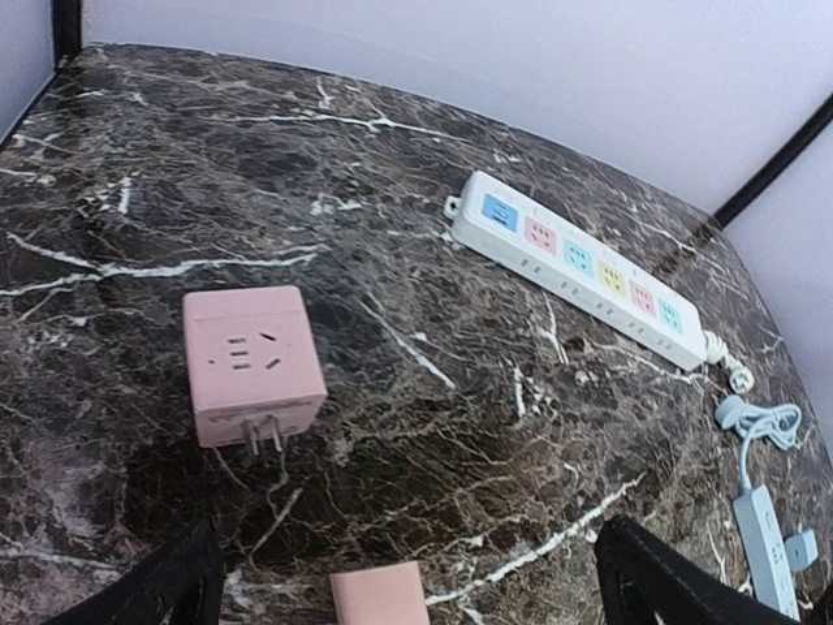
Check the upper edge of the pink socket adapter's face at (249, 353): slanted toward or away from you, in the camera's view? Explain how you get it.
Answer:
Normal (right, down, forward): x=0.40, y=-0.52, z=-0.76
Result: Away from me.
